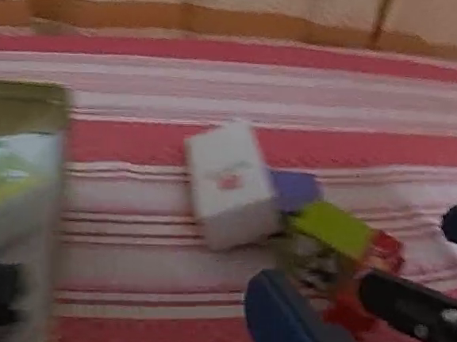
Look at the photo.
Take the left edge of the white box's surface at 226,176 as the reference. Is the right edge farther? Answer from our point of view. no
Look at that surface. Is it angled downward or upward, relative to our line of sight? upward
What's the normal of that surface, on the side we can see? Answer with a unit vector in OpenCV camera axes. (-0.30, -0.71, -0.64)
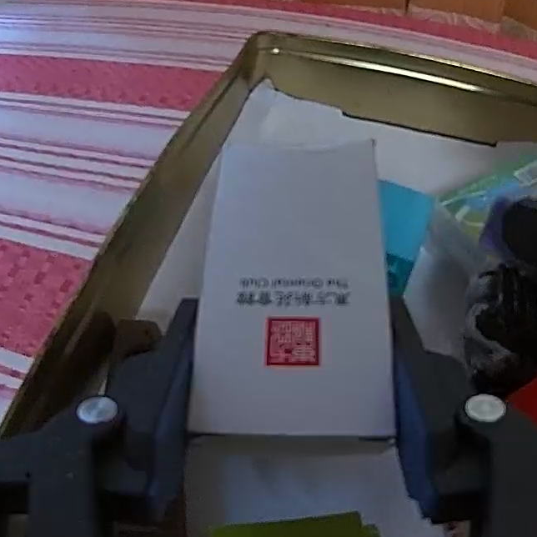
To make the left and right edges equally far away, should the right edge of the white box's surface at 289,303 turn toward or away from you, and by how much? turn it away from me by 2 deg
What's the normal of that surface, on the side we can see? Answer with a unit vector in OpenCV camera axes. (-0.06, -0.48, -0.87)
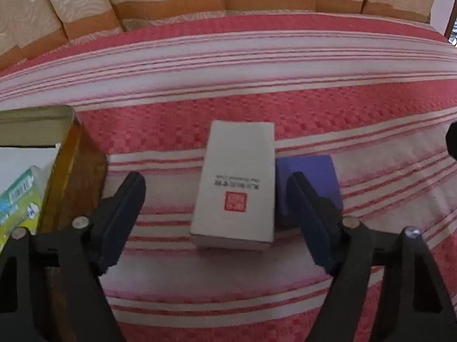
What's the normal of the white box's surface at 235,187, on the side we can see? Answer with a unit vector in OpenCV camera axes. (-0.02, -0.51, -0.86)
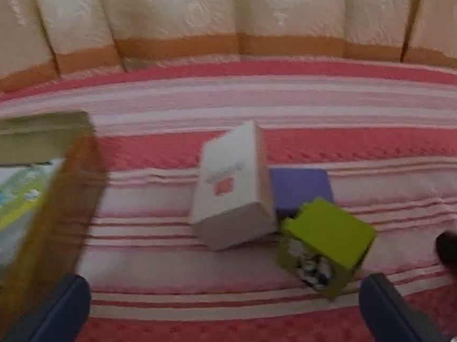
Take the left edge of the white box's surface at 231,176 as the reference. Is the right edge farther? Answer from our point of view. no
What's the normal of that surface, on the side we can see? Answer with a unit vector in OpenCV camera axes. (-0.52, -0.66, -0.54)
